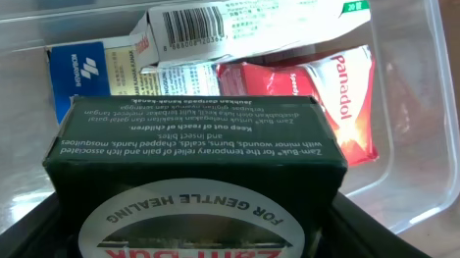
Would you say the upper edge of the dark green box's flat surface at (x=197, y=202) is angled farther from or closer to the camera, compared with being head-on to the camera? Closer to the camera
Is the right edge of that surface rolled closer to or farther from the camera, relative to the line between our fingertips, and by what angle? 1° closer to the camera
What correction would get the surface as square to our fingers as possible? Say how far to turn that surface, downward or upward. Turn it 3° upward
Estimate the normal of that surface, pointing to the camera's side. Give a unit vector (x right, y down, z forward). (0.09, 0.61, -0.79)
